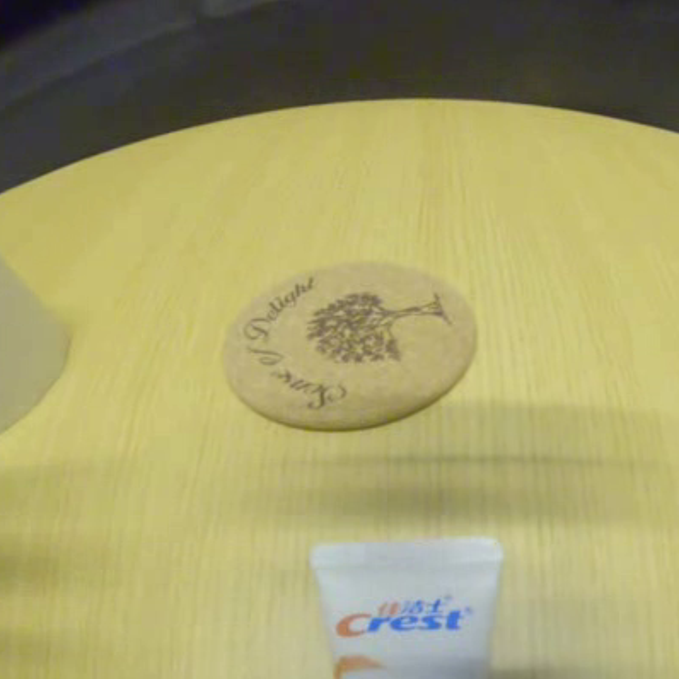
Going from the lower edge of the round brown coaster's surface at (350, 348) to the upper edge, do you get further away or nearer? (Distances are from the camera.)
further away

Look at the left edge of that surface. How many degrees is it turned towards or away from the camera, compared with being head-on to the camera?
away by 8 deg

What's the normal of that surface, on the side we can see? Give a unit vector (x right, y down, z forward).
[-0.12, -0.66, -0.74]

